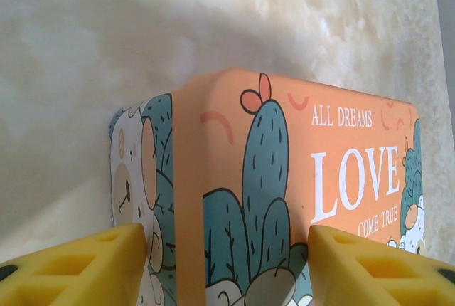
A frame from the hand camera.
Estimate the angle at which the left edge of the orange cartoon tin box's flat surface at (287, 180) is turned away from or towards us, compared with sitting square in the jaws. 41° towards us
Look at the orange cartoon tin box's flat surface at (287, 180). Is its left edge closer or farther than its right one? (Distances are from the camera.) Closer
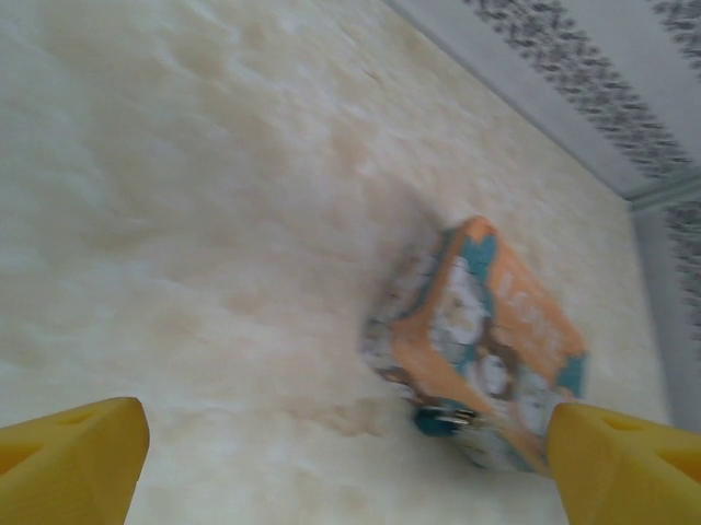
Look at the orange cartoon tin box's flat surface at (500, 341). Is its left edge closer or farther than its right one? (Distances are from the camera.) Closer
